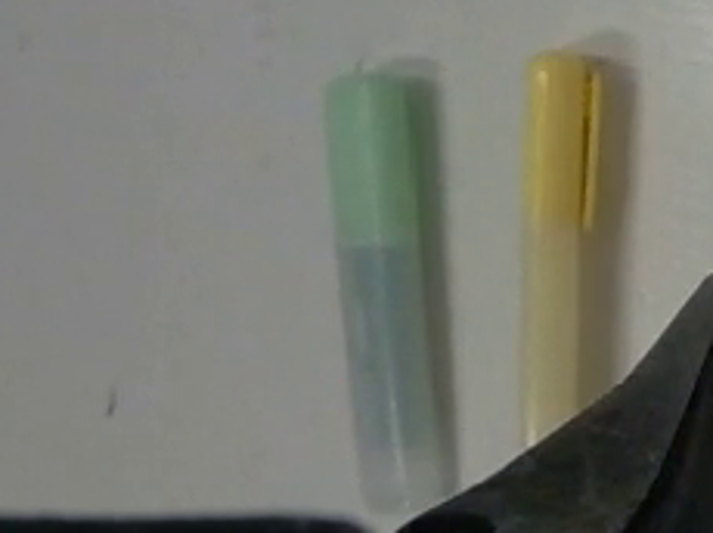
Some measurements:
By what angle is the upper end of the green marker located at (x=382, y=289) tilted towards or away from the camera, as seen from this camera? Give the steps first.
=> Ends: upper (x=365, y=72); lower (x=400, y=511)
Axis, lower to upper (right, down, forward): (-0.09, -0.98, -0.15)
Result: Towards by 10°
